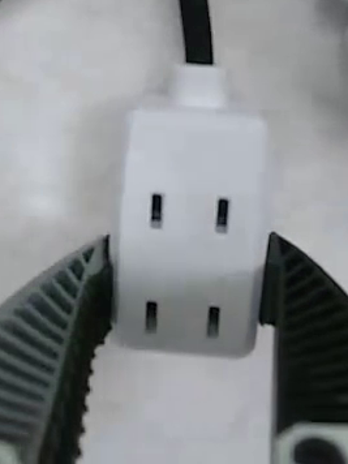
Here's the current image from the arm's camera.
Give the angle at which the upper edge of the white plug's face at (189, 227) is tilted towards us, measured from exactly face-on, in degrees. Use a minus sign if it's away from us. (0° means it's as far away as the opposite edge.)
20
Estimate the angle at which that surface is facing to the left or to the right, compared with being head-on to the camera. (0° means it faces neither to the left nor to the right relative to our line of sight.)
4 deg left
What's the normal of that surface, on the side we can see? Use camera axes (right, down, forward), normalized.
x=-0.10, y=0.34, z=-0.93
